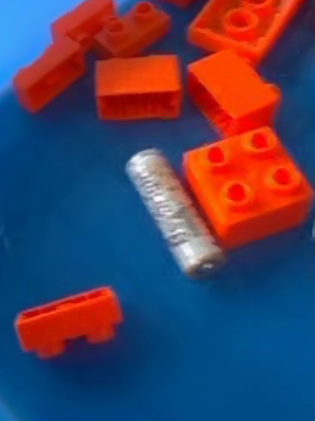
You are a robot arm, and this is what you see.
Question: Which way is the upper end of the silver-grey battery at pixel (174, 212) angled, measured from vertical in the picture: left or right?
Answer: Left

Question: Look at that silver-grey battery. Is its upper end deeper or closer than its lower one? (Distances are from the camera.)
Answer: Deeper

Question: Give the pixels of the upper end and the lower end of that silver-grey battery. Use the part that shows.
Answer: (138, 152) and (210, 273)

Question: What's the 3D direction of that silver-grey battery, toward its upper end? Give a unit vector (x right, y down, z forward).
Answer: (-0.44, -0.77, 0.47)

